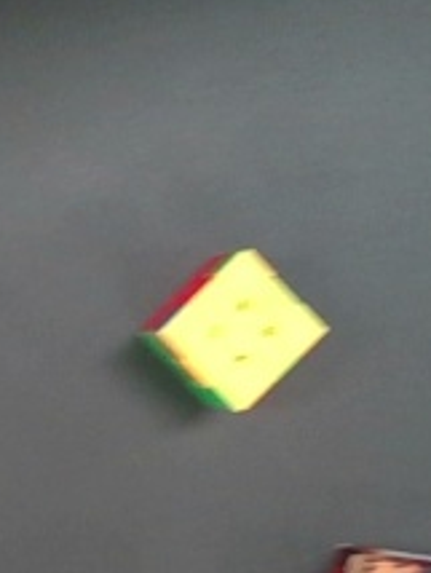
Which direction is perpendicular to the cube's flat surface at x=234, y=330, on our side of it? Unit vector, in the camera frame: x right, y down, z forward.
(0.24, -0.05, -0.97)

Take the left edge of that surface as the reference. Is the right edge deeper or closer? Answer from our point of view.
Deeper.

